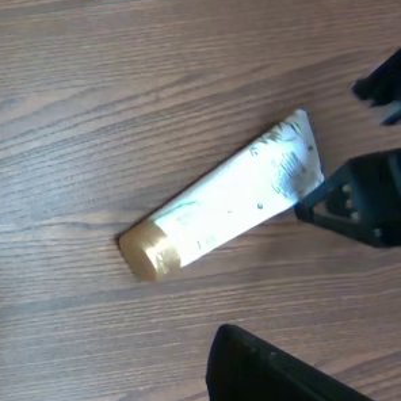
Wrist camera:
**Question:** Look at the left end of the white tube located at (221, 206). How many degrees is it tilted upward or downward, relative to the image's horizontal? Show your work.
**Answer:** Ends: left (132, 268); right (326, 132)
Result: Down by 35 deg.

